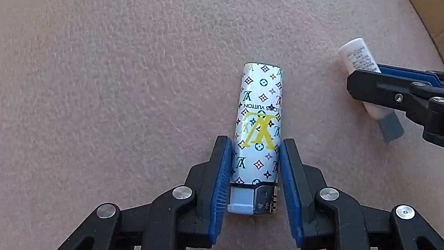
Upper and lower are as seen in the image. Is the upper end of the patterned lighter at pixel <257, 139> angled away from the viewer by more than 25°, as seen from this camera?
nope

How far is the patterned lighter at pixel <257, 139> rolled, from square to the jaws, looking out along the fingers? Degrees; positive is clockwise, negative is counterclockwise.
5

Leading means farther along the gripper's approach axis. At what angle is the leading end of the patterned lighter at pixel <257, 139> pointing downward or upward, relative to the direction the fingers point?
47° upward

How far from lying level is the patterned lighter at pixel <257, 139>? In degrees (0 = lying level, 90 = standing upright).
1°

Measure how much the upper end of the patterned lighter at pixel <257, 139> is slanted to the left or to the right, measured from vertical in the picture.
4° to the right

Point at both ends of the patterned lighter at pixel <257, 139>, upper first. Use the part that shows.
<262, 63> and <252, 215>

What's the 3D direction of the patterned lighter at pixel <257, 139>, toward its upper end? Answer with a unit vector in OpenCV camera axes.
[0.11, -0.95, 0.29]

